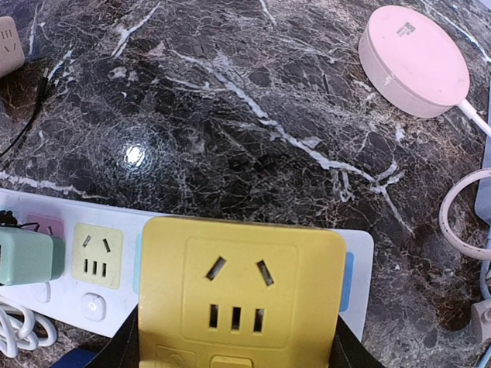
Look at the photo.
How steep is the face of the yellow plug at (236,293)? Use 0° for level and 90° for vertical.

4°

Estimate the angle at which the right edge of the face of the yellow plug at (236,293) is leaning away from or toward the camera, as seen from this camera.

toward the camera by 3°

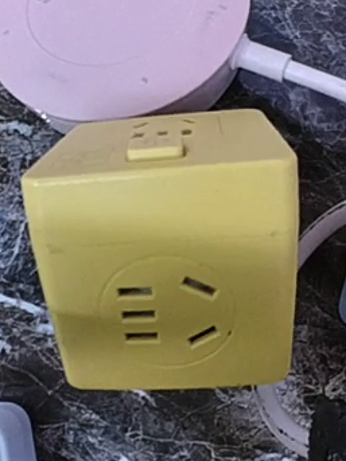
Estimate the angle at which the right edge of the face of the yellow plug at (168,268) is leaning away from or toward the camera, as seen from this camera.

toward the camera by 4°

